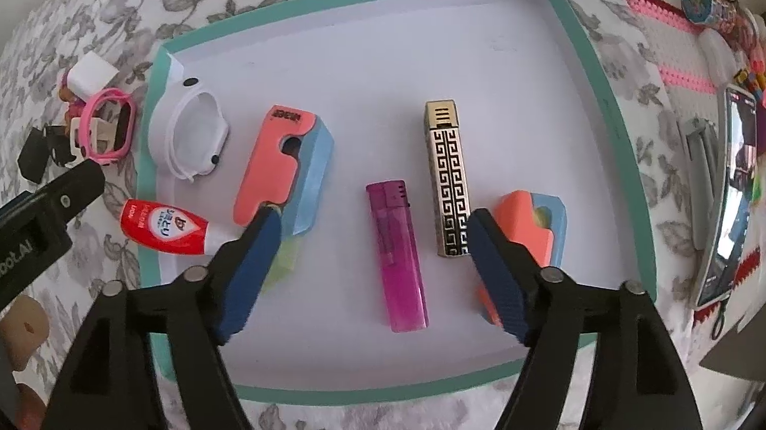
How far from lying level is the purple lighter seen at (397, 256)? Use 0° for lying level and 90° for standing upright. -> 1 degree
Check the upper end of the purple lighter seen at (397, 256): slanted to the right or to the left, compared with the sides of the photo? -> Left
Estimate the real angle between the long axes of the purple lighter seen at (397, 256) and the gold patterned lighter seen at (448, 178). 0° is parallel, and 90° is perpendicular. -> 5 degrees
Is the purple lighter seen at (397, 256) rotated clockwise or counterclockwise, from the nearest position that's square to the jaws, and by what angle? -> CCW by 10 degrees
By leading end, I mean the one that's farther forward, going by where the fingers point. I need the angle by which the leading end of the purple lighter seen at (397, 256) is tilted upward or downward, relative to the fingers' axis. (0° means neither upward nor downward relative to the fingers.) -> Up by 55 degrees
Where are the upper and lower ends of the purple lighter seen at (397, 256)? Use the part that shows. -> (386, 181) and (408, 331)
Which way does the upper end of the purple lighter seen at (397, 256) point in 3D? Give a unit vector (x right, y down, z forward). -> (-0.14, -0.99, 0.06)
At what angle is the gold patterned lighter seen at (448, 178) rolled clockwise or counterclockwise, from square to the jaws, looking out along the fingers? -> CCW by 3 degrees
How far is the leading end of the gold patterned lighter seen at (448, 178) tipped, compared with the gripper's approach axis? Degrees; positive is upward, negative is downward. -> 55
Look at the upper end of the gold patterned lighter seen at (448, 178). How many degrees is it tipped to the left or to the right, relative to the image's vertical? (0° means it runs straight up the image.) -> Left by 6 degrees
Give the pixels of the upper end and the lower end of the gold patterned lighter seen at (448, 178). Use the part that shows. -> (438, 100) and (454, 256)
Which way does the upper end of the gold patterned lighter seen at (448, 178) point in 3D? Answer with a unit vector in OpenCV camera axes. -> (-0.06, -1.00, 0.06)
